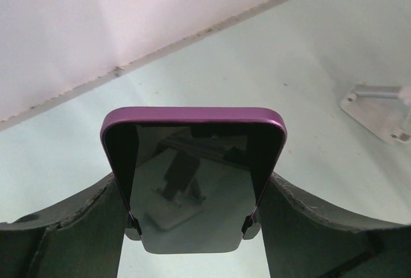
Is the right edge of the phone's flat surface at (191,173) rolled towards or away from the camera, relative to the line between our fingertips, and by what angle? away by 2°
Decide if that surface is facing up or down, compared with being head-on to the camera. down
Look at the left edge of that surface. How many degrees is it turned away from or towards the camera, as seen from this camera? towards by 2°
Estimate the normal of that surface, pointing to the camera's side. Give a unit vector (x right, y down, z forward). [0.06, 0.67, -0.74]
